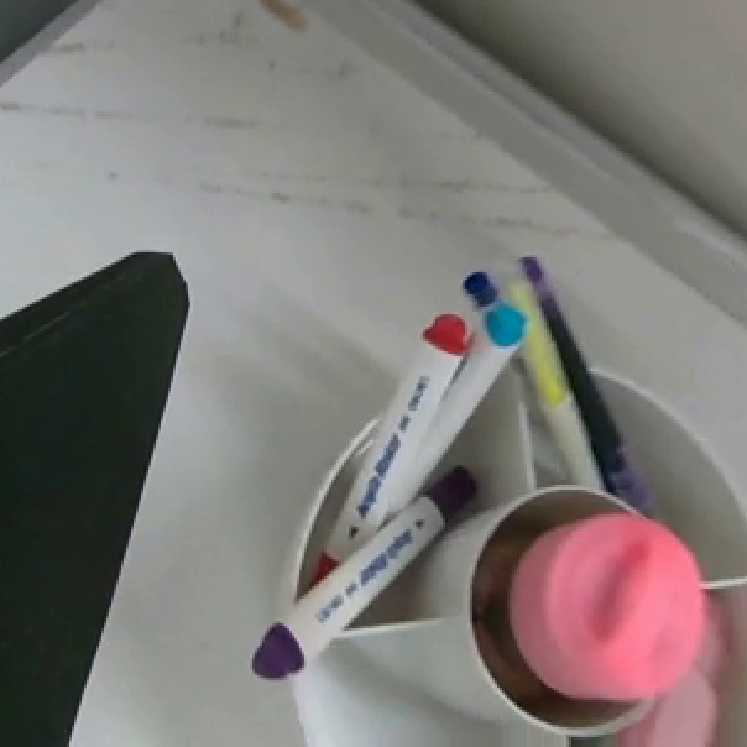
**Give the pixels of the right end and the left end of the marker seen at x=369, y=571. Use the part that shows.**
x=472, y=476 and x=256, y=674

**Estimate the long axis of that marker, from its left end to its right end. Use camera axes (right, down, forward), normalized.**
(0.64, -0.42, 0.65)

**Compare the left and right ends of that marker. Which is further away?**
The right end

